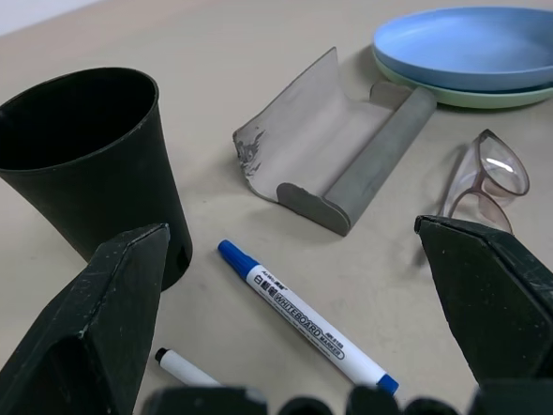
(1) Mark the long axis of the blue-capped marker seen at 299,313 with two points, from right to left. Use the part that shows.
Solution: 391,396 and 220,242
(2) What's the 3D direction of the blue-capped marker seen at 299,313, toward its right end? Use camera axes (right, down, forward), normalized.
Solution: x=0.71, y=0.52, z=-0.47
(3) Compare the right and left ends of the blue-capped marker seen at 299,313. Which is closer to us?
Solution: the right end
